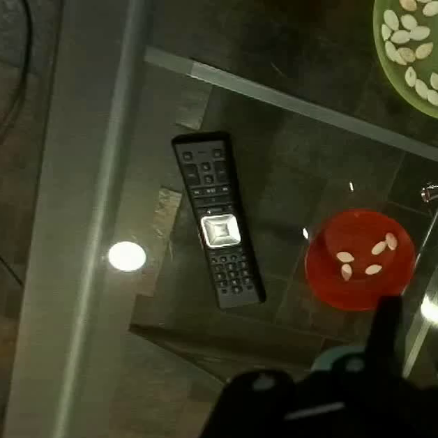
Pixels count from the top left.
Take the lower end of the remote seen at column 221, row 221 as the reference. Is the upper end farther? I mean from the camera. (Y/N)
N

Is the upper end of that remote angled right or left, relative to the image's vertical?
left

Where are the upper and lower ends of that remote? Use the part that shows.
column 200, row 132 and column 242, row 306

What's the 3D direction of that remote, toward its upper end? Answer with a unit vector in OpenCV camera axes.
(-0.19, -0.92, -0.34)

